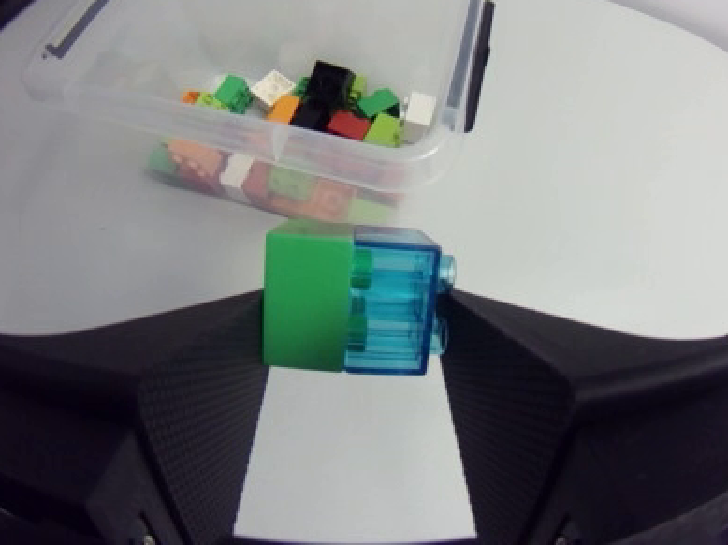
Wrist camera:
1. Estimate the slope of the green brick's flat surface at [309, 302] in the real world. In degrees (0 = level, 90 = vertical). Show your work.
Normal (right, down, forward): [0.03, 0.13, -0.99]
Up: [-0.05, -0.26, -0.96]
Result: 24 degrees
